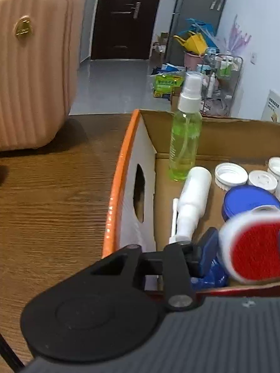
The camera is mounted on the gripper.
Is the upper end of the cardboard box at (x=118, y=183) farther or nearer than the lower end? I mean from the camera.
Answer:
Farther.
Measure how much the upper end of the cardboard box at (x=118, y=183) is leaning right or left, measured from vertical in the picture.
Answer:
Right by 11 degrees.
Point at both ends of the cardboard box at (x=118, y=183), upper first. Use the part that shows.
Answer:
(x=138, y=109) and (x=108, y=258)
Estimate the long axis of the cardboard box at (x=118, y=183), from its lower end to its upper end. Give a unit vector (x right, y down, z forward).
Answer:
x=0.07, y=-0.65, z=0.75
